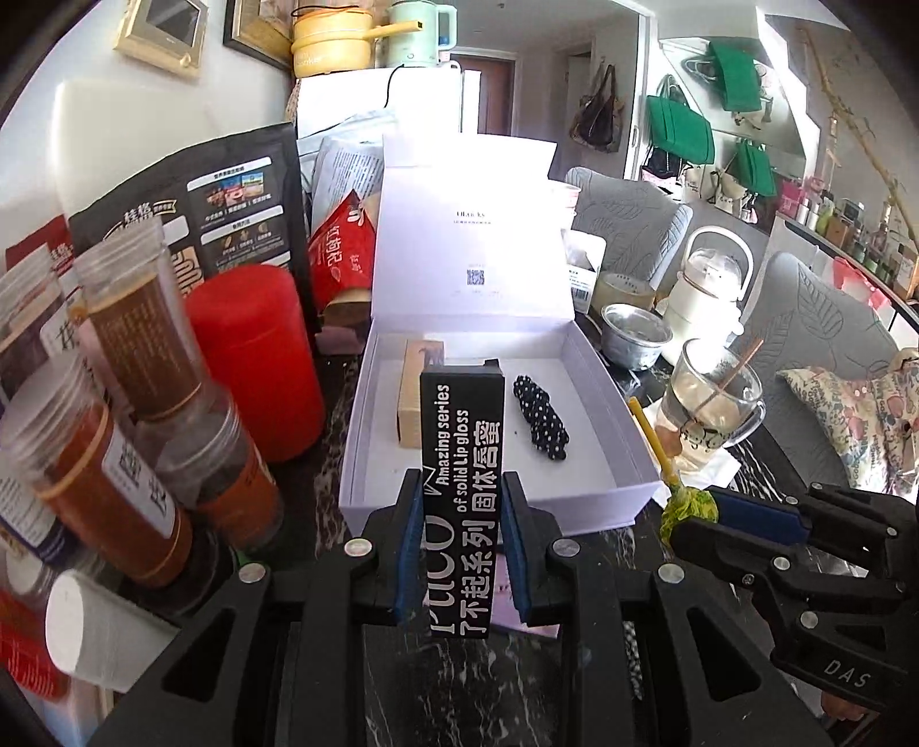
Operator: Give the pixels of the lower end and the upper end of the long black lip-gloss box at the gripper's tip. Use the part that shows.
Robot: (463, 638) and (462, 361)
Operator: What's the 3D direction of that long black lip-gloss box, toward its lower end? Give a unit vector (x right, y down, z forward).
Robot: (0.01, 1.00, 0.09)
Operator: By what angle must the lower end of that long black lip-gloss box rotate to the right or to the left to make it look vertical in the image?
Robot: 0°
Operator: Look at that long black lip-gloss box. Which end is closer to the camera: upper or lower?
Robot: upper
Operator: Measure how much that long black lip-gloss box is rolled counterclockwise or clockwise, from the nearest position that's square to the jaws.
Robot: 1° CCW
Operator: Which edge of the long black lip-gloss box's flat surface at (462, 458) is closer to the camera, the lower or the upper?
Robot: upper
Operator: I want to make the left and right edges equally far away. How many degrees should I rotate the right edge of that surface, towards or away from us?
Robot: turn it 1° away from us
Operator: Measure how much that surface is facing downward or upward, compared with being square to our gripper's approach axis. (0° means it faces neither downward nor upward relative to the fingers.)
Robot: 6° up
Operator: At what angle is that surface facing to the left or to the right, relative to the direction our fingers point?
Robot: 2° left
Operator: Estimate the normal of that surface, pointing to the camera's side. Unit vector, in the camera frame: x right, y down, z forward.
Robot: (-0.03, 0.12, -0.99)
